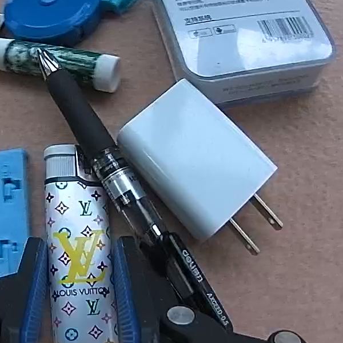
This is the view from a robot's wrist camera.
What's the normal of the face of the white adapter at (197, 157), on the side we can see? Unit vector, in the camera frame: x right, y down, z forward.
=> [0.02, -0.32, -0.95]
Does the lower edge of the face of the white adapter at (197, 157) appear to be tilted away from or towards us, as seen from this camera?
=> towards us
